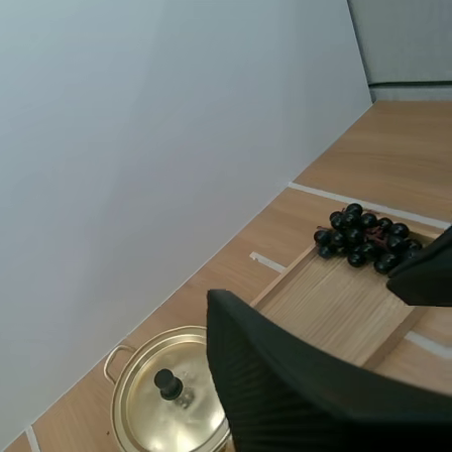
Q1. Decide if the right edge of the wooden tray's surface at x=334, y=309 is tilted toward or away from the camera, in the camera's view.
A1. Toward.

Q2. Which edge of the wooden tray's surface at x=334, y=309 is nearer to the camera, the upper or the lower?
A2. Lower.

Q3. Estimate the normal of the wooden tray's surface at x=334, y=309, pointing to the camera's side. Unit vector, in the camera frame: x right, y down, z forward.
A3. [-0.37, -0.70, -0.61]

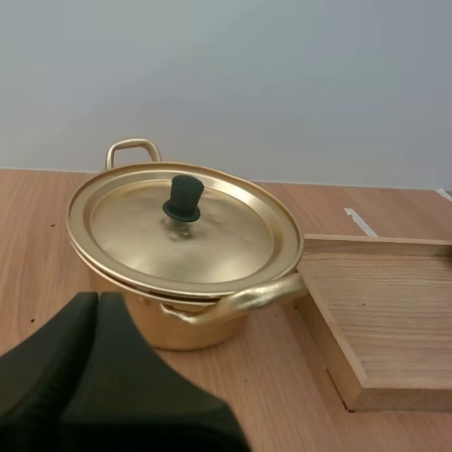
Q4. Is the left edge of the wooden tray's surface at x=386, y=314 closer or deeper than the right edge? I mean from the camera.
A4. Closer.

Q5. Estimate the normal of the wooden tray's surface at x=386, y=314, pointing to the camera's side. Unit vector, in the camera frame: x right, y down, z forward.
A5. [0.20, -0.82, -0.54]

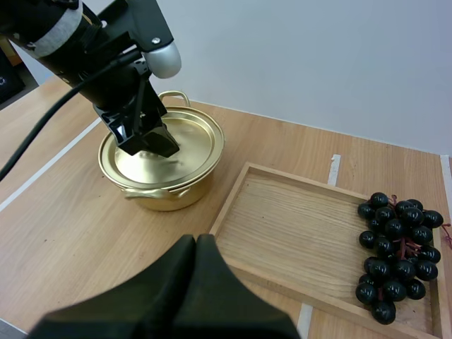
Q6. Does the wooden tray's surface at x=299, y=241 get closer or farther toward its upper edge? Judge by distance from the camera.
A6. Farther.

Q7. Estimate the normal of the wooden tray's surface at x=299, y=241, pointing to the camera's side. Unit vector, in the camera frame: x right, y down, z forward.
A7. [-0.04, -0.67, -0.74]

